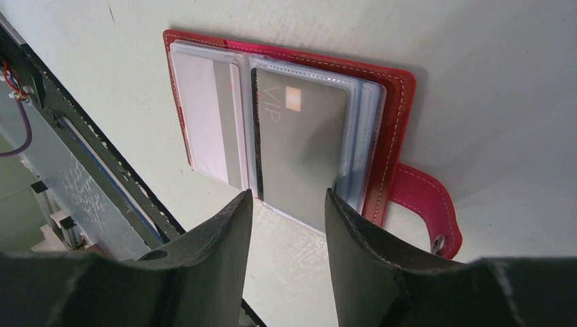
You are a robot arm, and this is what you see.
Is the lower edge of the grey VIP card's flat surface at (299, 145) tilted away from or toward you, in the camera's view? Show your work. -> Normal (right, down, forward): x=-0.59, y=0.44, z=-0.68
Result: Away
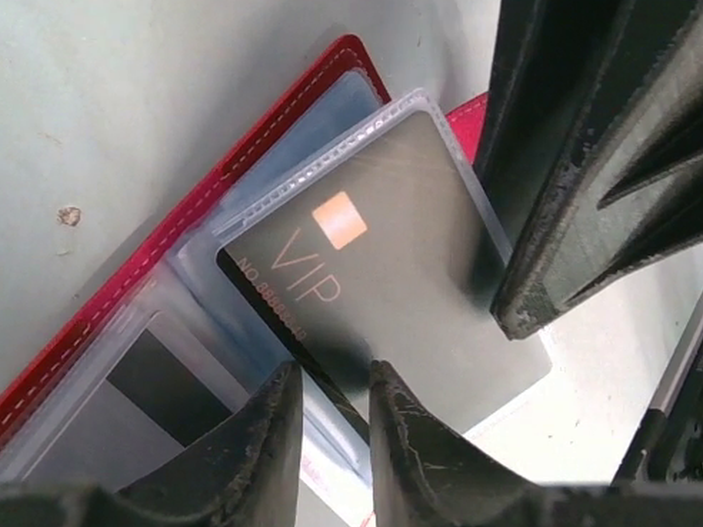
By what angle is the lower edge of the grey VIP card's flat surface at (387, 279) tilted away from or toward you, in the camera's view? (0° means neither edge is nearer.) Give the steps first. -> Normal (right, down, forward): x=0.30, y=0.36, z=-0.89
Result: Away by 24 degrees
